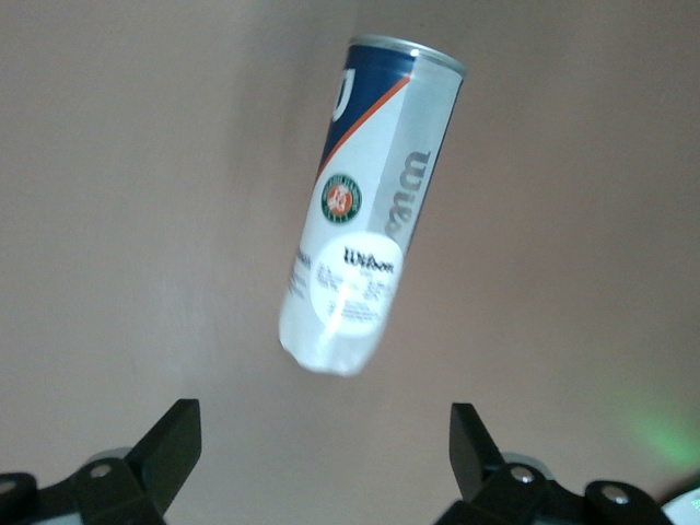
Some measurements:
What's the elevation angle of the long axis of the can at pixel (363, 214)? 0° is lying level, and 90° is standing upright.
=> 1°
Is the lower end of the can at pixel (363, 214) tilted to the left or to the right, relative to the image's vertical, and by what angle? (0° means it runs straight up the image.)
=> left by 15°
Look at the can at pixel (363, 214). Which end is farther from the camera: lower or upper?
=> lower
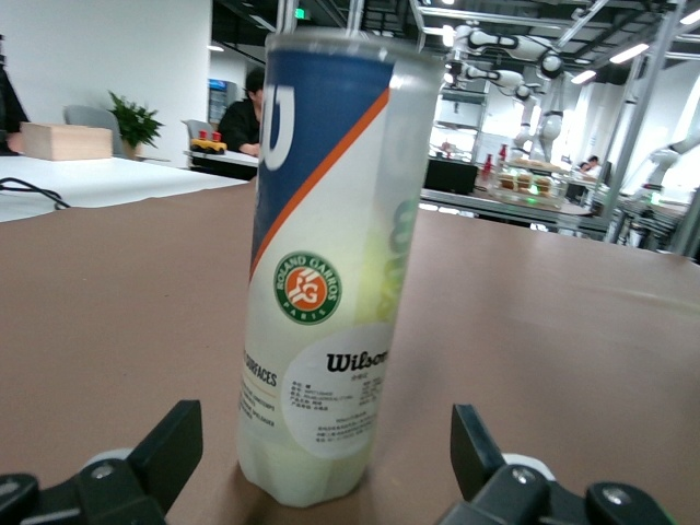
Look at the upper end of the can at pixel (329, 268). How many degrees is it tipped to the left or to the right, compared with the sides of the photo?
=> right by 7°
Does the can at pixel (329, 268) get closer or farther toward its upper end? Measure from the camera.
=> closer
